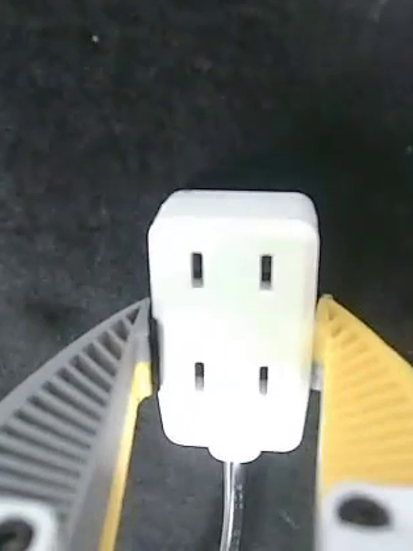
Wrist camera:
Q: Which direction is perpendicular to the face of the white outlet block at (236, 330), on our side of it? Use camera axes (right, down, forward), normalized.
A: x=-0.11, y=0.44, z=-0.89
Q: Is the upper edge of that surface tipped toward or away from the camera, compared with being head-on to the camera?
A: Toward the camera.
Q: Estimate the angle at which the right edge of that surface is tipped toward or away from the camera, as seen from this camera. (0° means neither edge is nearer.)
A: 5° toward the camera.
